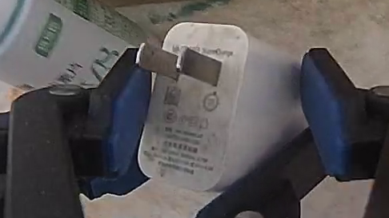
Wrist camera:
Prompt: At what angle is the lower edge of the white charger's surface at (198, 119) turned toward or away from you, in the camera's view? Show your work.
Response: Normal (right, down, forward): (-0.53, -0.13, -0.84)
Result: 8° toward me

